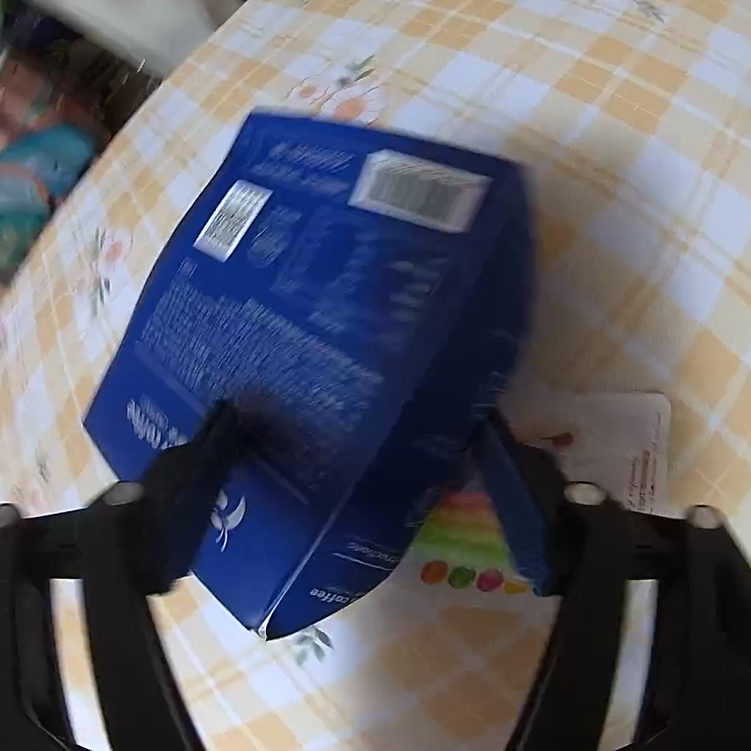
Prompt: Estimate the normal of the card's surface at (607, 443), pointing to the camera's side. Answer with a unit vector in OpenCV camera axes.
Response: [-0.38, -0.20, -0.90]

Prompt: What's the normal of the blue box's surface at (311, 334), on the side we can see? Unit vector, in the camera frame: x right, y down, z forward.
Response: [-0.37, -0.21, -0.91]

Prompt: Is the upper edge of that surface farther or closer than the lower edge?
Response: Farther.

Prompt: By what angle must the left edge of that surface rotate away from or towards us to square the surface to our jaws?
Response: Turn it 25 degrees towards us.

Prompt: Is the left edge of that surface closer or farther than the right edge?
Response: Farther.

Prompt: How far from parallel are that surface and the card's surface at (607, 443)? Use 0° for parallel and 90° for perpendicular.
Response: 1 degree.

